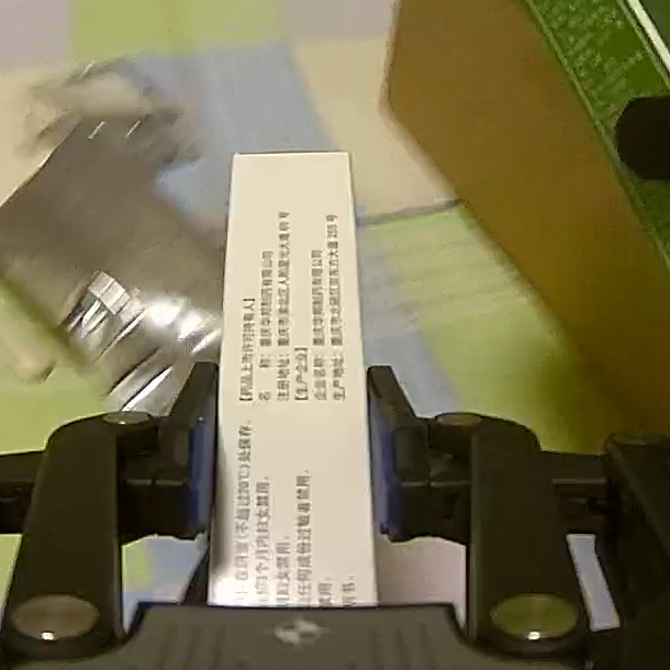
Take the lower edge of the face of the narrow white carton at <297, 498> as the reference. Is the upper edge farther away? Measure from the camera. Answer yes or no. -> Yes.
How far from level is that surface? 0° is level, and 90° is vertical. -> 14 deg.
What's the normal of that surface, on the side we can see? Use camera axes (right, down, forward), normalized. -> (0.01, -0.45, -0.89)
